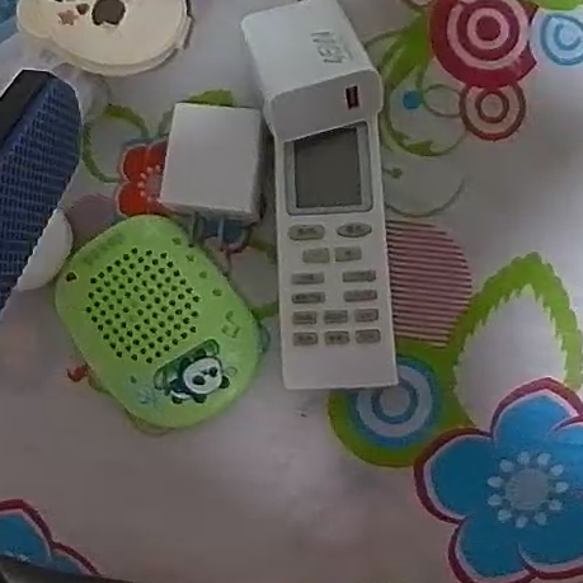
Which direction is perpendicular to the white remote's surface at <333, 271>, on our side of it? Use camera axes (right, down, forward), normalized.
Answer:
(-0.16, -0.10, -0.98)
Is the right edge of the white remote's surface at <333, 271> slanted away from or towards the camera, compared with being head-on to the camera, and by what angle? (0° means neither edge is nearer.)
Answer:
towards by 7 degrees
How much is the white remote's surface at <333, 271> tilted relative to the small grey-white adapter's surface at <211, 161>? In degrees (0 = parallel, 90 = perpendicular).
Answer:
2 degrees
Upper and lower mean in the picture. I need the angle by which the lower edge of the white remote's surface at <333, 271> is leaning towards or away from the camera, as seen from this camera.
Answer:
towards by 7 degrees
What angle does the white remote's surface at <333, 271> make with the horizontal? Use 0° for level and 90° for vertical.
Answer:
1 degree
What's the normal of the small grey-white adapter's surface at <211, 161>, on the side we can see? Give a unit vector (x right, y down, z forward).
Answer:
(-0.13, -0.09, -0.99)
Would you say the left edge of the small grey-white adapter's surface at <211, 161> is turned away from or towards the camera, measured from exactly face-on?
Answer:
away
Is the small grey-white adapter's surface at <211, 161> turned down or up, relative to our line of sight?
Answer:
up
